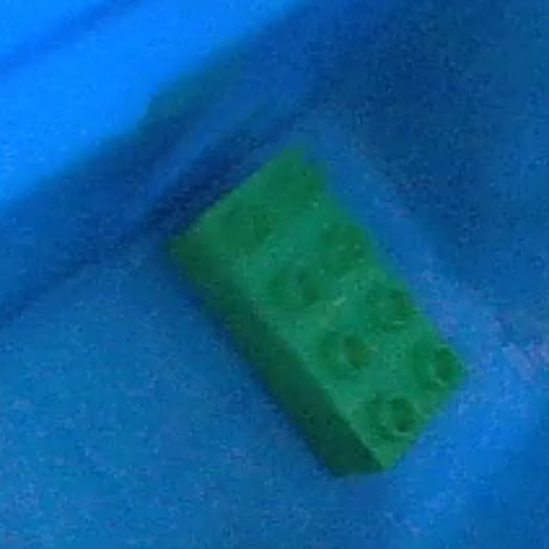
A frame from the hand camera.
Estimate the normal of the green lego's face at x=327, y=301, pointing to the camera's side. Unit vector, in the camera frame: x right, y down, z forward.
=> x=0.42, y=-0.18, z=-0.89
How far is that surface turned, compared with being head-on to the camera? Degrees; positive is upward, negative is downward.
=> 10
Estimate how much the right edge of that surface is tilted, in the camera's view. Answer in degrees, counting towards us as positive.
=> -28
